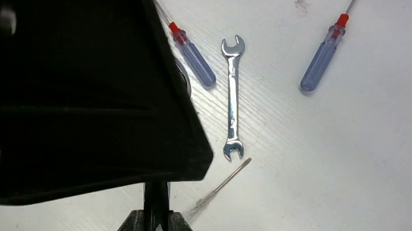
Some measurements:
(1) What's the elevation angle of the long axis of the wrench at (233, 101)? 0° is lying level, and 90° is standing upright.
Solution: 1°
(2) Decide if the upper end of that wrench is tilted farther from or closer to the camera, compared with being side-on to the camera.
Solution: farther
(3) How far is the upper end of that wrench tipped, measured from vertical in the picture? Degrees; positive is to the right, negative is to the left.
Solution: 0
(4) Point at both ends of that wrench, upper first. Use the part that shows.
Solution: (233, 35) and (233, 161)
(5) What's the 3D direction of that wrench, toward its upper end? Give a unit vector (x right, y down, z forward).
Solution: (-0.01, -0.96, 0.28)
